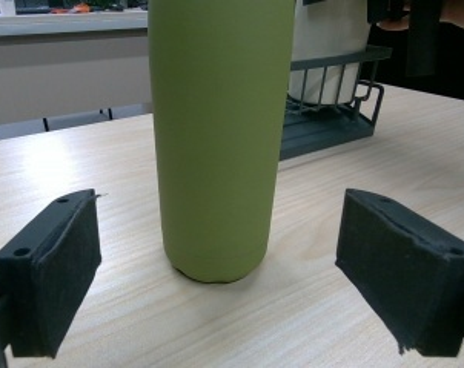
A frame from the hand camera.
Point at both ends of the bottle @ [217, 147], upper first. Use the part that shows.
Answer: [220, 0] and [215, 283]
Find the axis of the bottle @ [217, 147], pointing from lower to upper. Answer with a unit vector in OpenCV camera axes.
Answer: [0.04, -0.87, -0.50]
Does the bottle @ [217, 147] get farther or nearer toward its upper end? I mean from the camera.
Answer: nearer
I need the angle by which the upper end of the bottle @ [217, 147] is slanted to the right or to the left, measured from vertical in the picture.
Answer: 1° right
